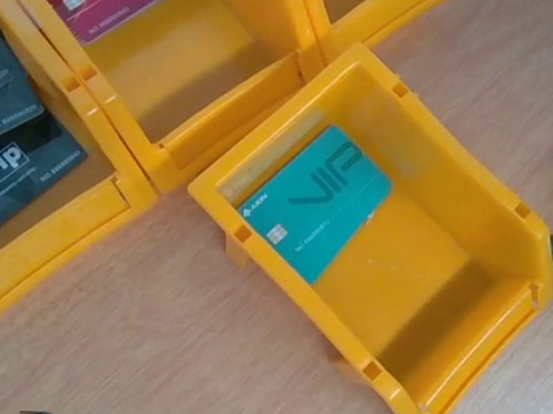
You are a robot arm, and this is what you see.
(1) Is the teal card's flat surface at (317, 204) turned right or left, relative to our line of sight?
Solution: Right.
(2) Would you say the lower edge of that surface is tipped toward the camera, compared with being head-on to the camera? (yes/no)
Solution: Yes.
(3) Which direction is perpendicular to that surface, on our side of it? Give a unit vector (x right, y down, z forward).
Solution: x=0.07, y=-0.24, z=-0.97
